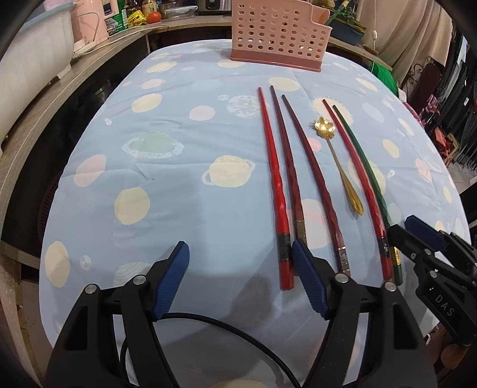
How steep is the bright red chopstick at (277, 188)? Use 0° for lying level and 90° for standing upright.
0°
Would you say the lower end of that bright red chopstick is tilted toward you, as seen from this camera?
yes
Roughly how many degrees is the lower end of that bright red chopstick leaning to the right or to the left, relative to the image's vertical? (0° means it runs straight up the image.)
right by 8°
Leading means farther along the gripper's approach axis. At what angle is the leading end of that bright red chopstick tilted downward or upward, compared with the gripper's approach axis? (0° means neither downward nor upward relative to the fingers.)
up by 46°
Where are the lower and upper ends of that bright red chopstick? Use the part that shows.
(287, 290) and (258, 87)
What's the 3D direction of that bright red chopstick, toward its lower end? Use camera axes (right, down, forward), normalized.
(0.02, 0.88, -0.48)
